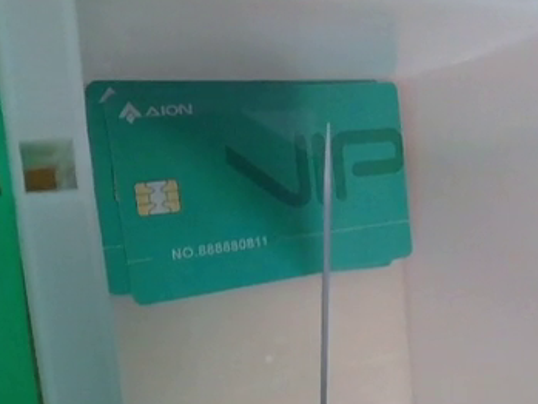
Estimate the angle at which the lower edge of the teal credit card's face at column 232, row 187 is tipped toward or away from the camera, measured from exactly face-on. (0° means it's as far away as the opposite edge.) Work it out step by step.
Normal (right, down, forward): [0.33, -0.01, -0.94]
Result: 2 degrees toward the camera

